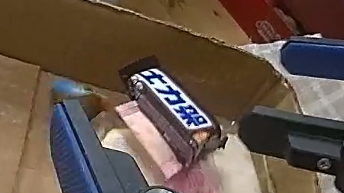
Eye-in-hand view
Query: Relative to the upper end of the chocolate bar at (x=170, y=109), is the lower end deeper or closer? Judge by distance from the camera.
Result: closer
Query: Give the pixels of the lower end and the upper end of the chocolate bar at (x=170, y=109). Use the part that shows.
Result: (x=209, y=156) and (x=130, y=62)
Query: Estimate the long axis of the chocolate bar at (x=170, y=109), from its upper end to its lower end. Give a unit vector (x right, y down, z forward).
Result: (0.62, 0.69, -0.39)
